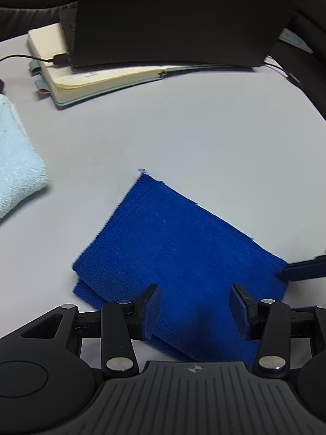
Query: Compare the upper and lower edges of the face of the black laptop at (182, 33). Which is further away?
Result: lower
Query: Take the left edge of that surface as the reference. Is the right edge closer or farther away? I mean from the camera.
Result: farther away
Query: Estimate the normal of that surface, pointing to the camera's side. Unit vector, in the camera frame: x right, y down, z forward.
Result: [0.42, 0.85, -0.31]
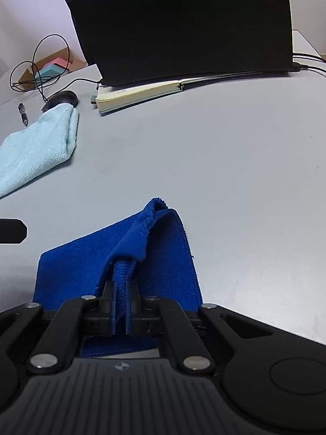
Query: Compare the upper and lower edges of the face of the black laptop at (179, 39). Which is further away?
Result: lower
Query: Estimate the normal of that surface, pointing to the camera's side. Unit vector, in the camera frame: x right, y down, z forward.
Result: [-0.10, 0.86, -0.50]
